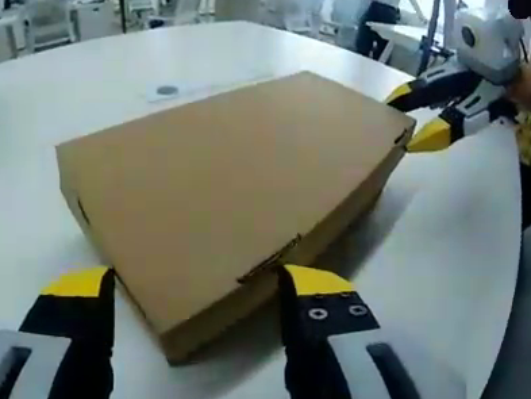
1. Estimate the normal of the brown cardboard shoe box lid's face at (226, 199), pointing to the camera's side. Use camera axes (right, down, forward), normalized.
[0.16, -0.70, -0.69]
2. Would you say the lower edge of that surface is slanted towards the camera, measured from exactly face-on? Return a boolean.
True
